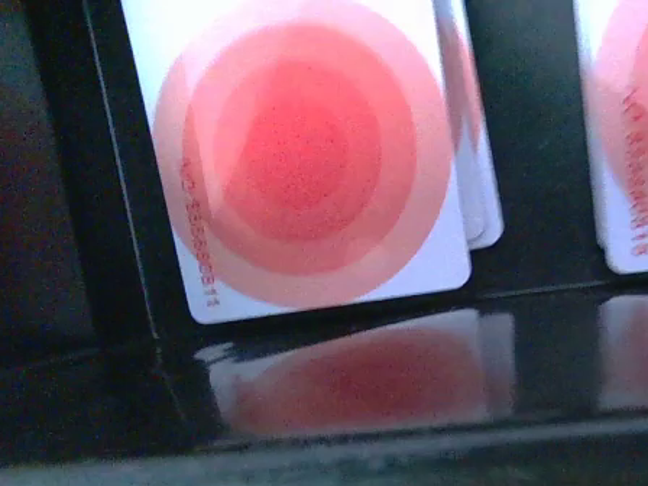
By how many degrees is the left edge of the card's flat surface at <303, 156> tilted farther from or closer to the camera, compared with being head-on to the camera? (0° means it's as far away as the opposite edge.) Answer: Farther from the camera by 21 degrees
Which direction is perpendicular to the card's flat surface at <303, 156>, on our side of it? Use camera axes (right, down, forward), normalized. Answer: x=-0.32, y=-0.01, z=-0.95
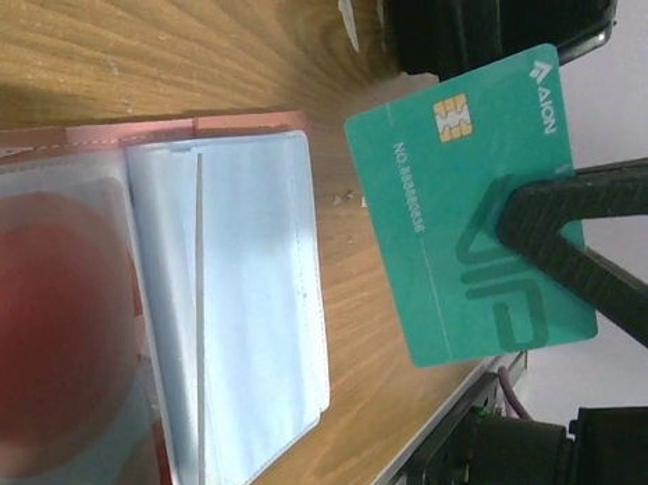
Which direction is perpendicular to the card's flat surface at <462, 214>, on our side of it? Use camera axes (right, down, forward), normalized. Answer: x=-0.14, y=0.30, z=-0.94
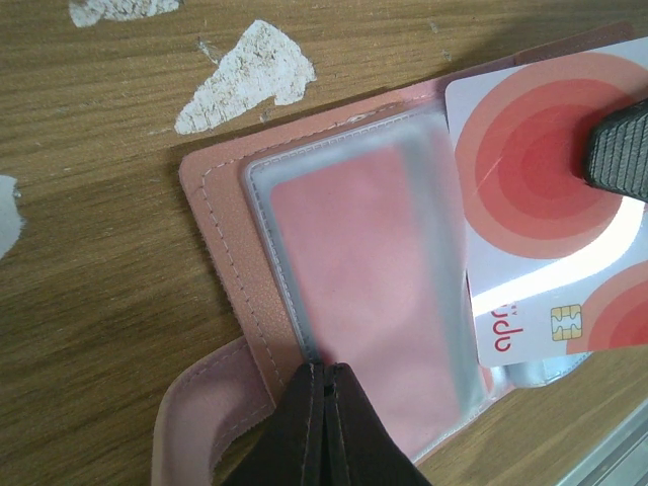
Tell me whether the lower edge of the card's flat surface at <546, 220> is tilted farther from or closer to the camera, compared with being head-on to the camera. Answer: Farther from the camera
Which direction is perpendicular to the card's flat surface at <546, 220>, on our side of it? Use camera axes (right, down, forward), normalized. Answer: x=-0.06, y=0.27, z=-0.96
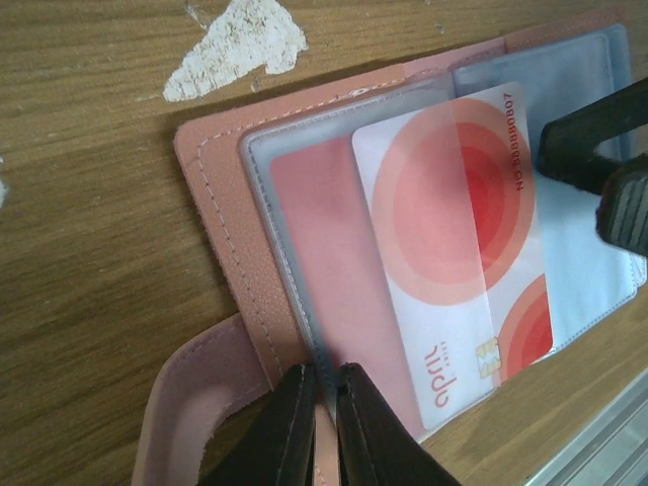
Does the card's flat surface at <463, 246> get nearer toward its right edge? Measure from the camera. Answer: No
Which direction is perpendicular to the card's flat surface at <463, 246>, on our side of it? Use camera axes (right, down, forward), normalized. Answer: x=0.40, y=0.14, z=-0.91
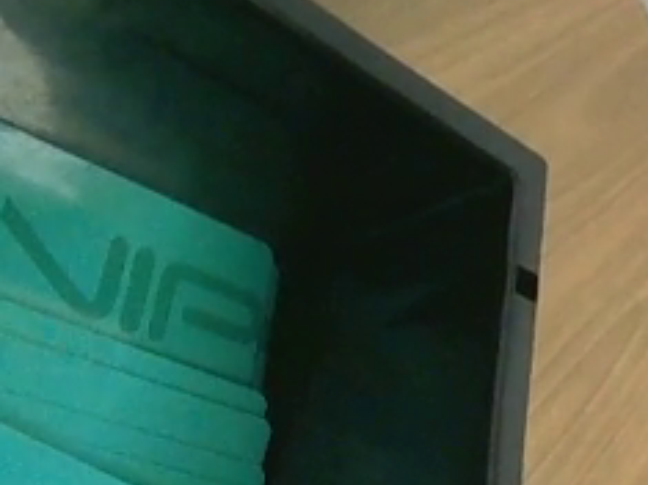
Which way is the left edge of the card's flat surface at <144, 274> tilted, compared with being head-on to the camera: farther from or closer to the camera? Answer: Closer to the camera
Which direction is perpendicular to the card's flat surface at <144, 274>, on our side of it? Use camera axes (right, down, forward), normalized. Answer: x=0.63, y=-0.28, z=-0.72
